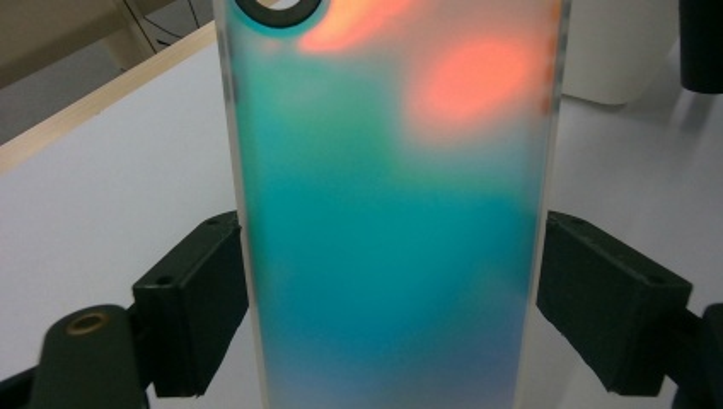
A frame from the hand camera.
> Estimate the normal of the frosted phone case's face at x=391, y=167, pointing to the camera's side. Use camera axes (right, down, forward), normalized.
x=-0.02, y=0.14, z=-0.99
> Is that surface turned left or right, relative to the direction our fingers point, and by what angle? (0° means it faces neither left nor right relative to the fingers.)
1° left
